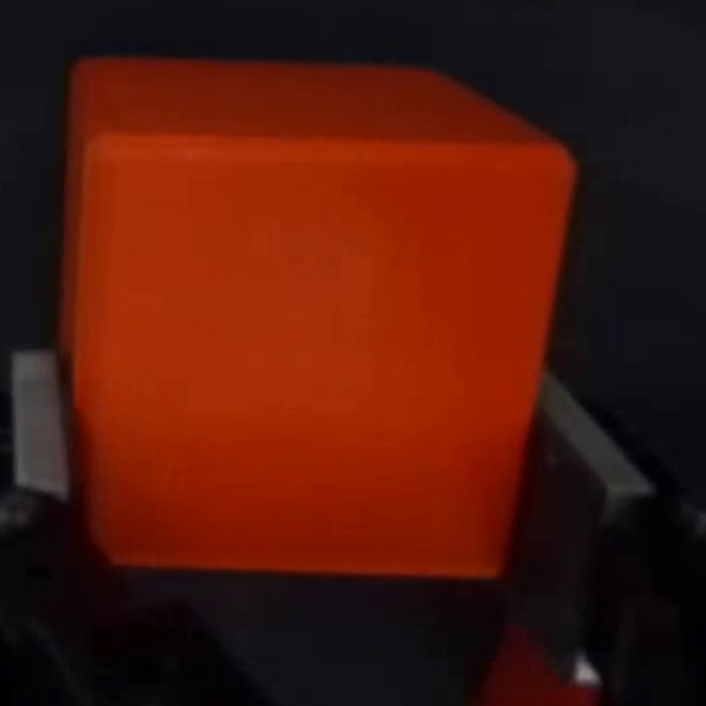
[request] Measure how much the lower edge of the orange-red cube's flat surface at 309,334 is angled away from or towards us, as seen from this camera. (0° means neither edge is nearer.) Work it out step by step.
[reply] Normal (right, down, forward): (0.18, 0.39, -0.90)
Result: 23 degrees away
